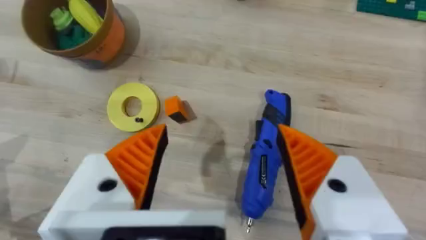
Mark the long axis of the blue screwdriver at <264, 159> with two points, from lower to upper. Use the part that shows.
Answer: <249, 233> and <278, 90>
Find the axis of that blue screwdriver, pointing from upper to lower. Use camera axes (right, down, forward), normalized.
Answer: (-0.24, 0.95, -0.18)
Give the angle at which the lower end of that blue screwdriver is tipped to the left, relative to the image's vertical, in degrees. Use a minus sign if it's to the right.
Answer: 11
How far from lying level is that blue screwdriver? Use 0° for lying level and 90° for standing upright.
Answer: 3 degrees.
